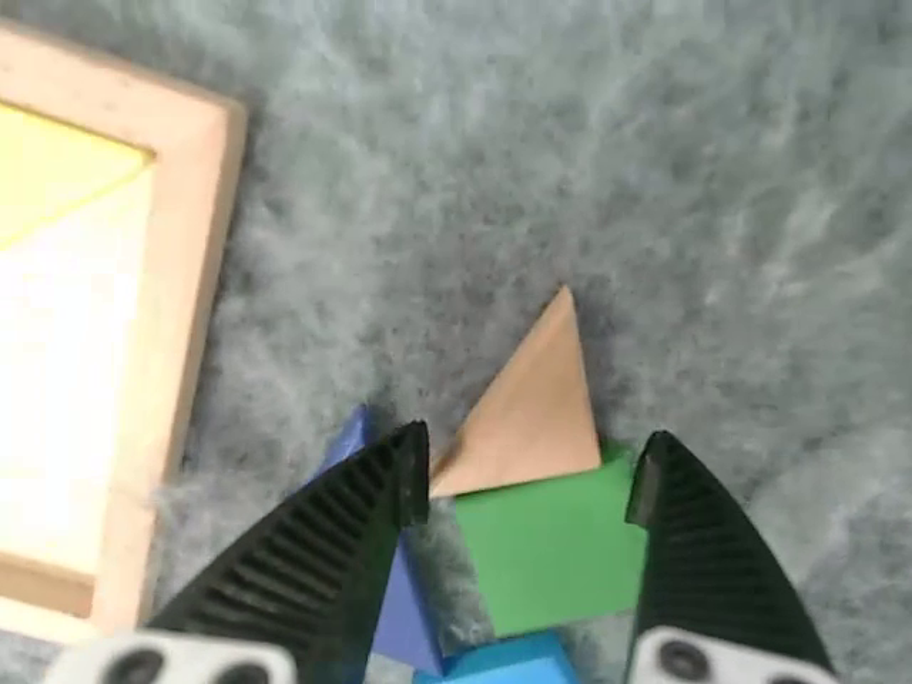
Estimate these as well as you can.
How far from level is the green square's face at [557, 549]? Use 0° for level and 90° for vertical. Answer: 2 deg
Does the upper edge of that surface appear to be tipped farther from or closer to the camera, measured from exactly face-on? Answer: closer
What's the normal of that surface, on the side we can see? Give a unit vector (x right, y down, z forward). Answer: x=-0.05, y=0.39, z=-0.92
